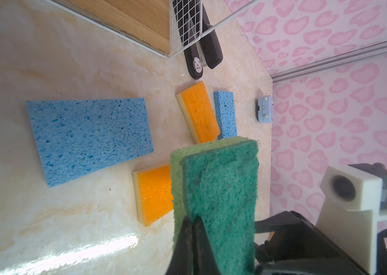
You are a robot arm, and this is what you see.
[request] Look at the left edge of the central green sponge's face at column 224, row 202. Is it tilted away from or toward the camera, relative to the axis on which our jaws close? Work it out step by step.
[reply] Normal (right, down, forward): x=0.60, y=0.11, z=-0.80
Line between the fingertips: x=1.00, y=0.00, z=0.03
Result: toward
